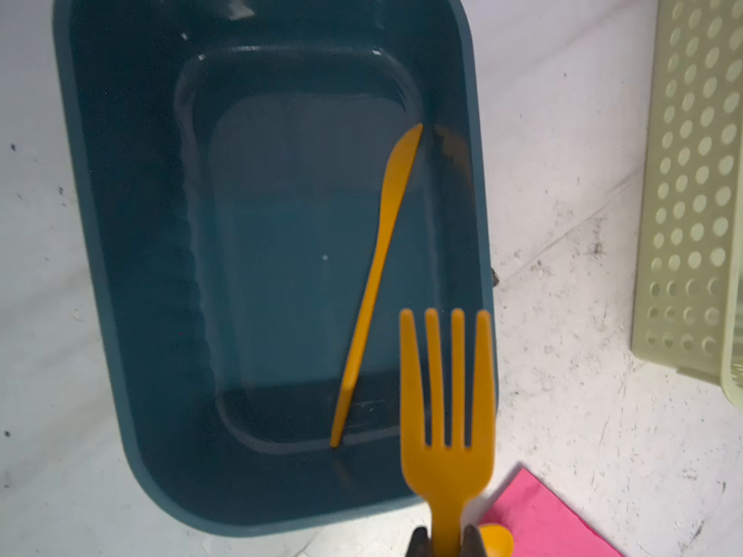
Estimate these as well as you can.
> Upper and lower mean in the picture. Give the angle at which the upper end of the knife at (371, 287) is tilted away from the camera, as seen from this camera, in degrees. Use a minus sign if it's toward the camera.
4
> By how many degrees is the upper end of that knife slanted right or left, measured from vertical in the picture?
Right by 13°
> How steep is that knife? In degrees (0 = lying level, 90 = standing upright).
2°
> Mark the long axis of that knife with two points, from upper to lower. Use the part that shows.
(411, 120) and (334, 448)
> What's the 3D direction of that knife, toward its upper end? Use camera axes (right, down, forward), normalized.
(0.25, -0.96, 0.08)
